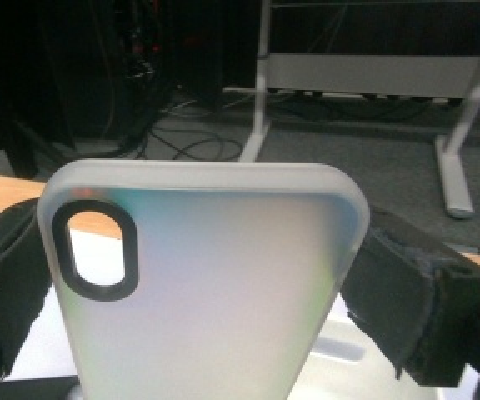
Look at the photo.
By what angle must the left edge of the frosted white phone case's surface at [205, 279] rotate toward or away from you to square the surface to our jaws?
turn it toward me by 3 degrees
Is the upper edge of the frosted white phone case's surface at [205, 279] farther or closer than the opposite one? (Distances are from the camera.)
closer
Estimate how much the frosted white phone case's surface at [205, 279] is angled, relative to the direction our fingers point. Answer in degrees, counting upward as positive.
-14
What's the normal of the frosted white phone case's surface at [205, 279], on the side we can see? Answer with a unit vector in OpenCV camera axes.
[0.15, 0.53, -0.84]
